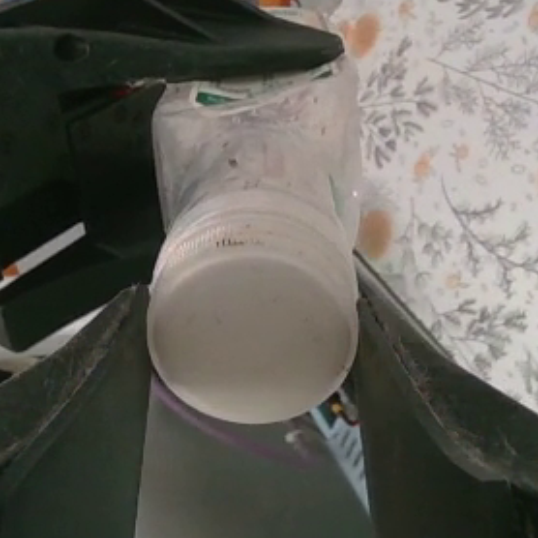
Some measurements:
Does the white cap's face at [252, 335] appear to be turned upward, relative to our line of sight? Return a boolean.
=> false
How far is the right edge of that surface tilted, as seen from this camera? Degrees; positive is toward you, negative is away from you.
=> 0
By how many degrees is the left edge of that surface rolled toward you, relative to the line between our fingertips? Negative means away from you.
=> 1
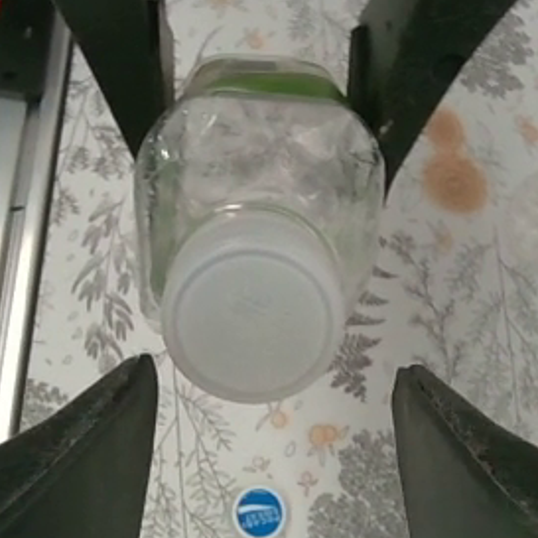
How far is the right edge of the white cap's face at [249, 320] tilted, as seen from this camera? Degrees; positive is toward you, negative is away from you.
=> -1
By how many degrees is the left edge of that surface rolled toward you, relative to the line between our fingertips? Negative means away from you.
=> 4
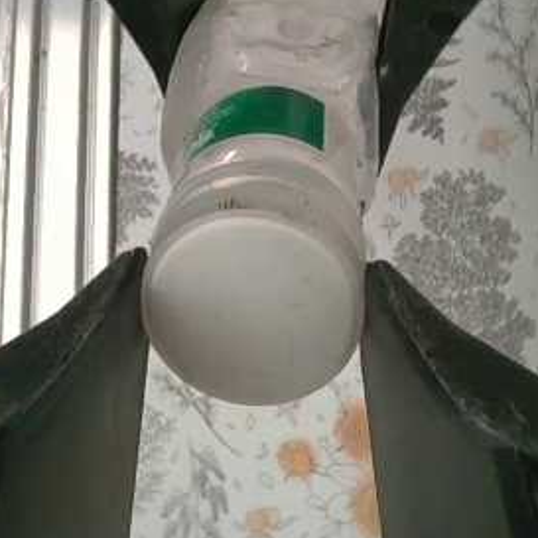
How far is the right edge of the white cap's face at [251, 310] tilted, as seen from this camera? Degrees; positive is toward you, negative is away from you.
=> 5
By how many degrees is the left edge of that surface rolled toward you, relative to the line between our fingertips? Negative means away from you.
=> -3
